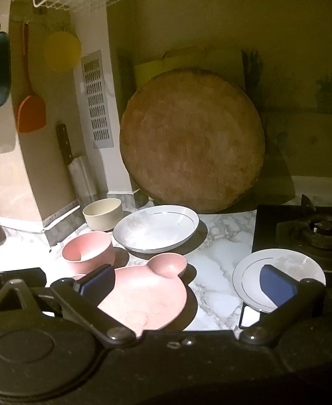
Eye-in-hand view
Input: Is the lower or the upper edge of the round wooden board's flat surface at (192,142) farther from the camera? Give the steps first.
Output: Normal (right, down, forward): (-0.38, 0.44, -0.81)
Result: the lower edge
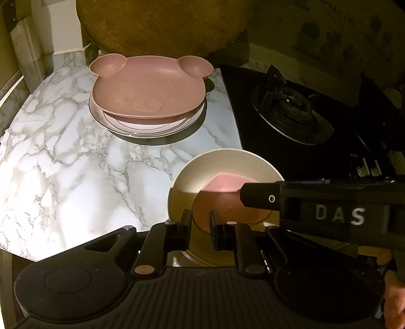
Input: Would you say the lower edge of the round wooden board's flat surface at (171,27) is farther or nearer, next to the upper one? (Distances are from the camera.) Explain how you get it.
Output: Normal (right, down, forward): (0.07, 0.86, -0.51)
Result: farther
